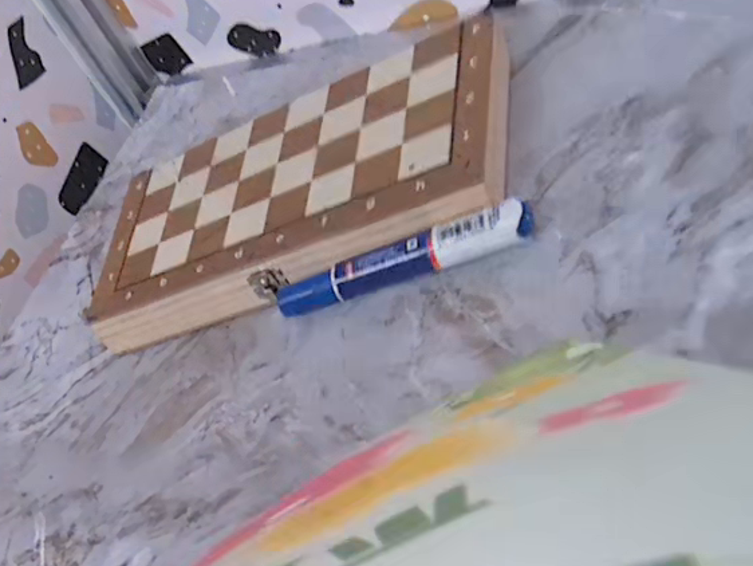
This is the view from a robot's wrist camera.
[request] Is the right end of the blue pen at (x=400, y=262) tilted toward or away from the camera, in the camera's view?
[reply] Toward
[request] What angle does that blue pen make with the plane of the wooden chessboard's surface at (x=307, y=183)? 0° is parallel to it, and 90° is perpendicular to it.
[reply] 2 deg
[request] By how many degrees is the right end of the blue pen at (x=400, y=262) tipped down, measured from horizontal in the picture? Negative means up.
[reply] -20
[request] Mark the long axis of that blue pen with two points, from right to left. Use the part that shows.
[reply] (x=532, y=215) and (x=277, y=306)
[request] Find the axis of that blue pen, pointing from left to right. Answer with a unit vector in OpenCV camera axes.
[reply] [0.88, -0.26, -0.39]
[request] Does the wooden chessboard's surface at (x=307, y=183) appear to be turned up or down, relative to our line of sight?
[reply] Up
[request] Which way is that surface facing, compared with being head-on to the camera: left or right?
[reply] Left
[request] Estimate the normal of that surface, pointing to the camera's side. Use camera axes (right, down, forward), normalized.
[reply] [-0.42, -0.66, -0.62]
